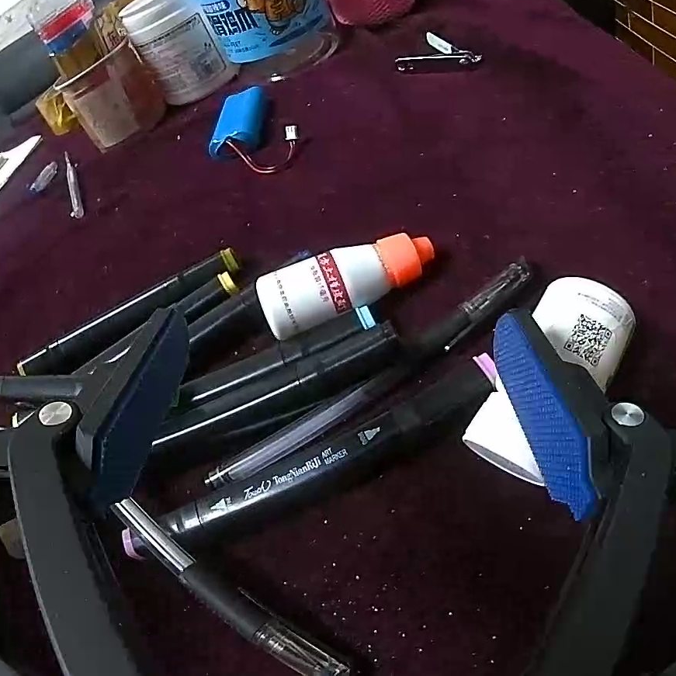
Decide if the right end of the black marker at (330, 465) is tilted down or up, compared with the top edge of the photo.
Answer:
up
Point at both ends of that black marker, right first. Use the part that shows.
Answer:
(488, 376) and (163, 533)
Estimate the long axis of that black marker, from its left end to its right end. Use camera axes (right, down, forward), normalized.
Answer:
x=0.87, y=-0.49, z=-0.05
